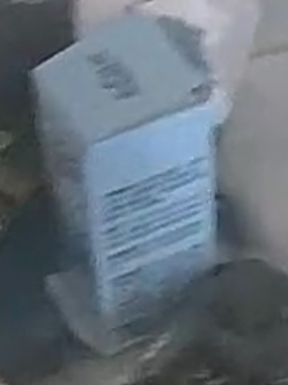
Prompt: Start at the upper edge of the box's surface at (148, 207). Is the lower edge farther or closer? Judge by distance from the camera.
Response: Farther

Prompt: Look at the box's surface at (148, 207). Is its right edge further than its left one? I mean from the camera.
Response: Yes

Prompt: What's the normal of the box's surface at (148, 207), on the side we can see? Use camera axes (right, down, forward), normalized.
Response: x=0.46, y=0.60, z=-0.65

